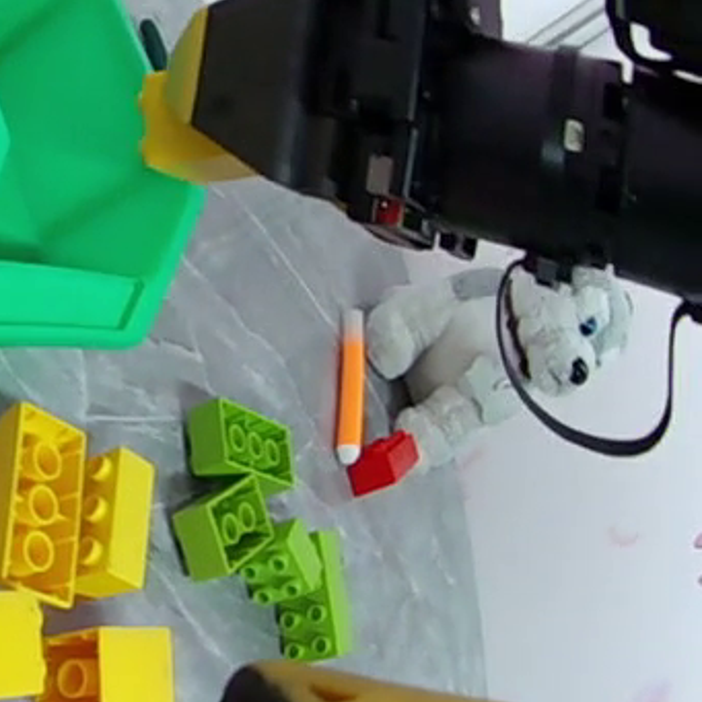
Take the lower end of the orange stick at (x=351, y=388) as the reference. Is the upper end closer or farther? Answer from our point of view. farther
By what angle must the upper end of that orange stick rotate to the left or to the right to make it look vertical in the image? turn it to the left by 2°
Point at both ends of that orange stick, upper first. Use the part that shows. (x=353, y=311) and (x=347, y=464)
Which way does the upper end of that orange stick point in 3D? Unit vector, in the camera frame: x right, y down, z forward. [0.01, -0.68, 0.74]
